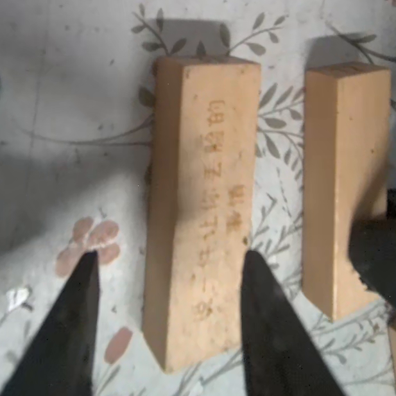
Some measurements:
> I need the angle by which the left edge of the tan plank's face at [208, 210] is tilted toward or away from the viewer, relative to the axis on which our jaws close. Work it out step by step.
Normal (right, down, forward): [0.52, 0.39, -0.76]
Line between the fingertips: [1.00, -0.02, 0.07]
Result: Toward the viewer by 27 degrees.
